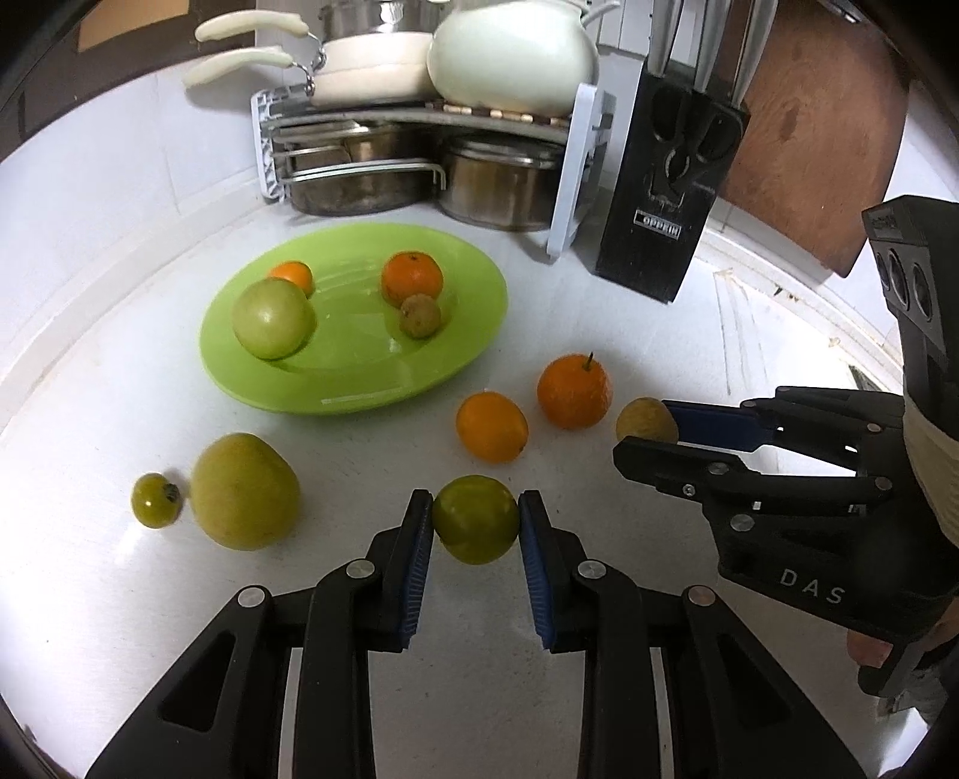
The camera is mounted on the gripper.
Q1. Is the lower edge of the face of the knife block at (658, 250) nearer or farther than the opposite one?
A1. Farther

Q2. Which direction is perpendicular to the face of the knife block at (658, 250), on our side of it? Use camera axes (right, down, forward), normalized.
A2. x=-0.39, y=0.56, z=-0.73

